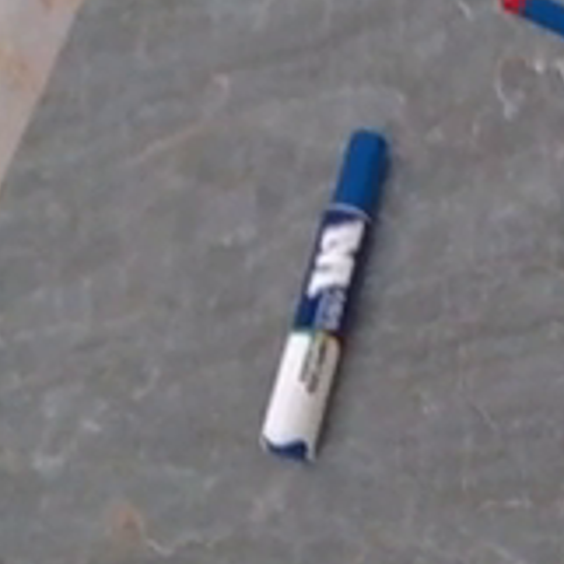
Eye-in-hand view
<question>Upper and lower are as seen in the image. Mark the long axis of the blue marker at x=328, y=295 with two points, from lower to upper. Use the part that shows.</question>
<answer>x=284, y=455 and x=374, y=131</answer>
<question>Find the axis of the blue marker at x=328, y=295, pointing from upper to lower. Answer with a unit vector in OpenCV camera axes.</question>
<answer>(-0.27, 0.91, -0.32)</answer>
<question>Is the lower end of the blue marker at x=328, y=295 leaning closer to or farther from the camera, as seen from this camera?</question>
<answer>Closer</answer>
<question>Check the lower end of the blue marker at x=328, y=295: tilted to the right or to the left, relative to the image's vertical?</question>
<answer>Left</answer>
